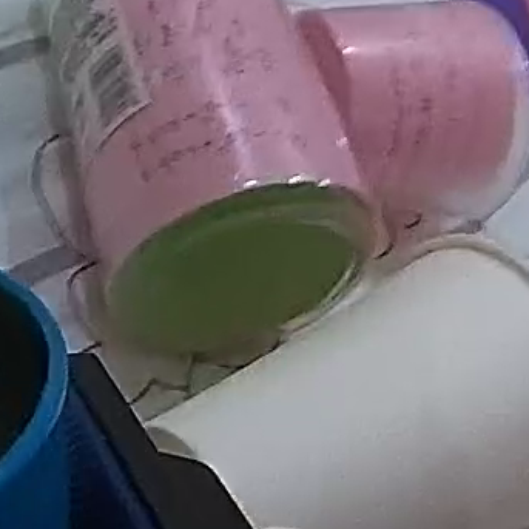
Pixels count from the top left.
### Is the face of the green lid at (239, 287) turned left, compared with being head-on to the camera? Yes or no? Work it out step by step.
Normal (right, down, forward): (0.27, 0.82, -0.51)
Result: No.

